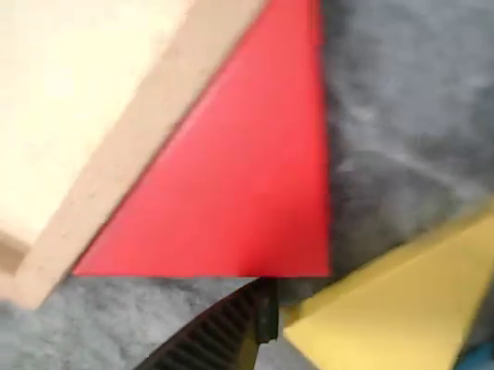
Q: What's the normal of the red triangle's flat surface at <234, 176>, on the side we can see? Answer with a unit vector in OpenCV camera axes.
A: (-0.16, 0.43, -0.89)
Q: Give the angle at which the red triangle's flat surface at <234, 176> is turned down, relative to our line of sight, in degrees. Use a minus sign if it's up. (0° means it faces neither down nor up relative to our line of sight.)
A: 25
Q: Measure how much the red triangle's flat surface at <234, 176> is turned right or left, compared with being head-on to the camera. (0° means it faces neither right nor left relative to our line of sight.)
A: Left by 12°.
